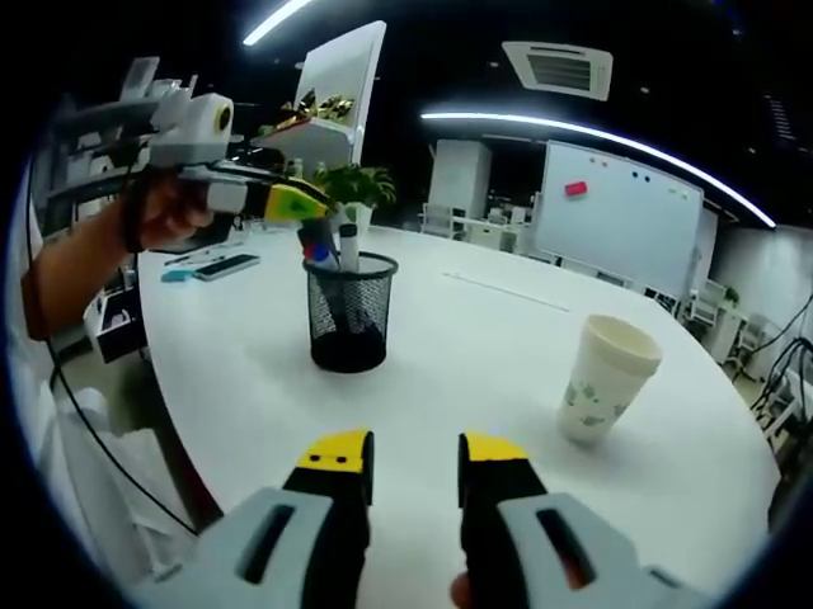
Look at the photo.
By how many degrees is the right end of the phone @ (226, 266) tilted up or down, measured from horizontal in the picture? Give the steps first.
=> Ends: right (258, 256); left (195, 277)
Result: 18° up
